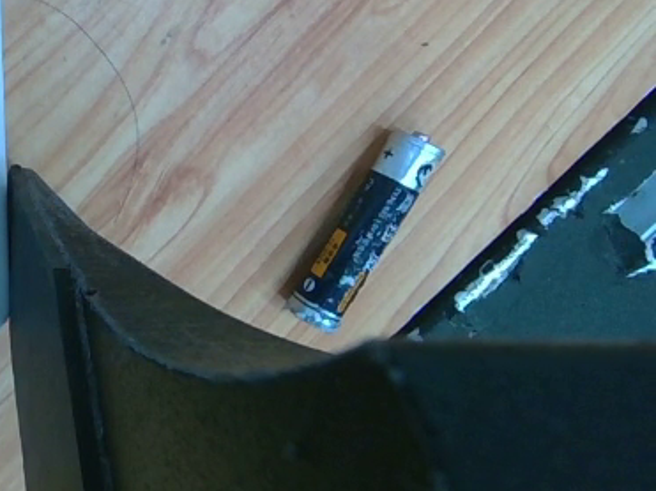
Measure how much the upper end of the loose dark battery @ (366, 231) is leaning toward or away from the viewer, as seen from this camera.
1° toward
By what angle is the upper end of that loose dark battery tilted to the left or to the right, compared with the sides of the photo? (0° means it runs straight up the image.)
32° right
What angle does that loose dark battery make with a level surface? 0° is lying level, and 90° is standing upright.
0°
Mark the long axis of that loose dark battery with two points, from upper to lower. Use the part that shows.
(425, 135) and (307, 323)
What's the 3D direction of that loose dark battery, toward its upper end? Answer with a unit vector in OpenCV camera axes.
x=0.51, y=-0.86, z=-0.05
